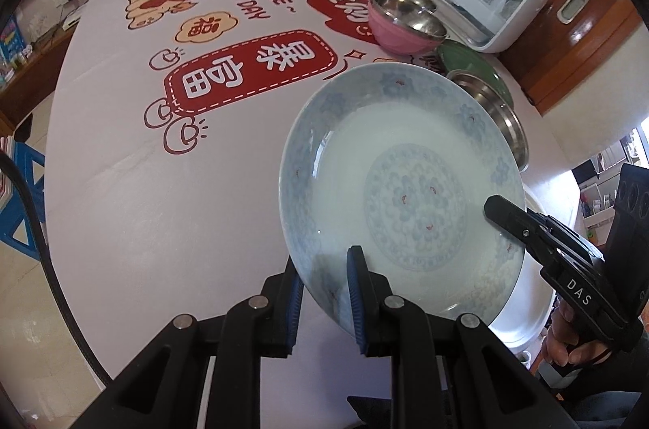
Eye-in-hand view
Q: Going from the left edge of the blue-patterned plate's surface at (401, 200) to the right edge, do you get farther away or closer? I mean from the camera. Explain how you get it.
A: Normal (right, down, forward): [0.26, -0.10, -0.96]
Result: Farther away.
